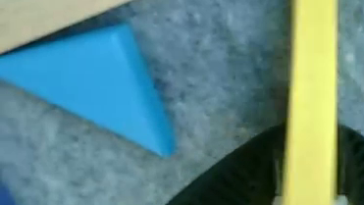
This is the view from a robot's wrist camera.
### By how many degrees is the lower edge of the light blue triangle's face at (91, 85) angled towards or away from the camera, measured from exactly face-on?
30 degrees away from the camera

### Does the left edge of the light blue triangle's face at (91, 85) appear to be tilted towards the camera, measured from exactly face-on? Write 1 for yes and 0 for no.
0

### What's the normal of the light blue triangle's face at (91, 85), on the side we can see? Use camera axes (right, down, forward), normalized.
x=-0.28, y=0.48, z=-0.83

